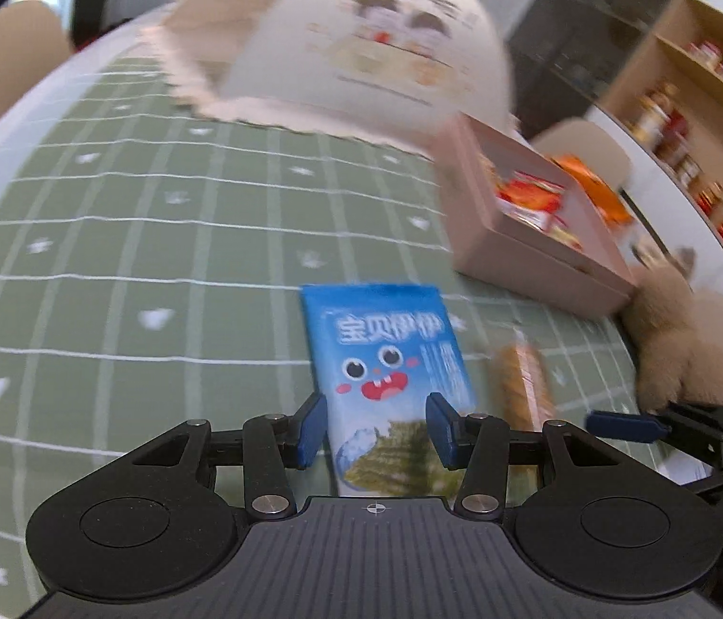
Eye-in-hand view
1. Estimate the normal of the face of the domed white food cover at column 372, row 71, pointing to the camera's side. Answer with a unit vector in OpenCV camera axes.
x=0.30, y=0.38, z=-0.87
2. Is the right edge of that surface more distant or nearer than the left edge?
More distant.
